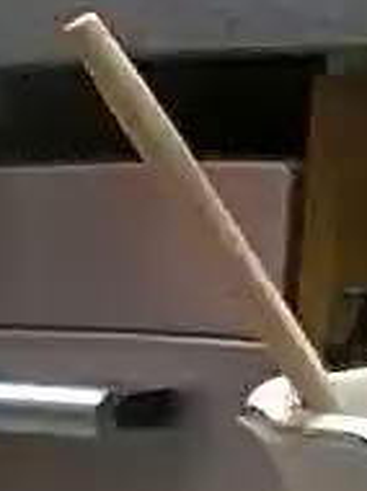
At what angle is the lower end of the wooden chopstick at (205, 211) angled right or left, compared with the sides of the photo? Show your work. Ends: lower (333, 412); upper (74, 15)
Result: 33 deg right
